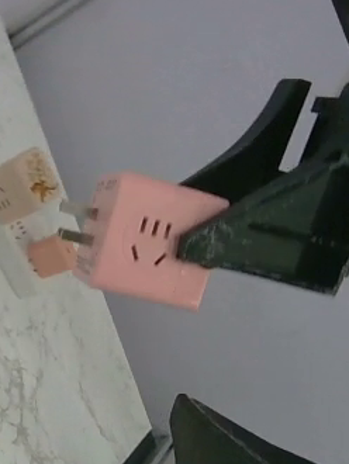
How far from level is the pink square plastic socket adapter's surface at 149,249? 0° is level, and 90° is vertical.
66°
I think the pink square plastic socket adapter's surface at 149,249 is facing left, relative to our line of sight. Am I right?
nope
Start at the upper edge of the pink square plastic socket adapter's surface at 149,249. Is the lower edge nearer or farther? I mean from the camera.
farther
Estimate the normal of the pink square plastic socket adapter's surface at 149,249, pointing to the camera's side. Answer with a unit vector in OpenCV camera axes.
(0.30, 0.12, -0.95)
